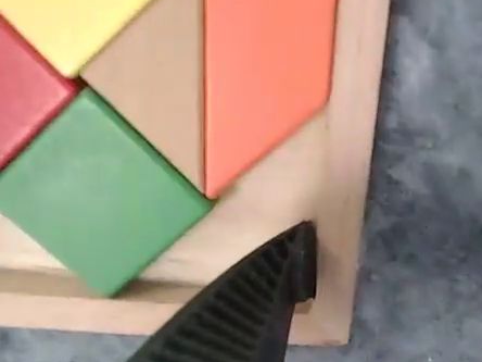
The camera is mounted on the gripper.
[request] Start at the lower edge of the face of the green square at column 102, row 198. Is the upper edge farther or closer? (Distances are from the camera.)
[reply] Closer
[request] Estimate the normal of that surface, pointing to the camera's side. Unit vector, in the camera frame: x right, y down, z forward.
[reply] x=-0.20, y=0.37, z=-0.91
